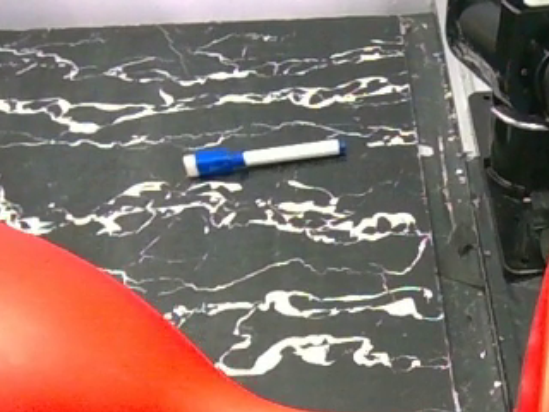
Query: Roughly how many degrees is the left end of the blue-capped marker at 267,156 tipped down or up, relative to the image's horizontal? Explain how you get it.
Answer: Ends: left 184,166; right 346,147
Result: down by 7 degrees
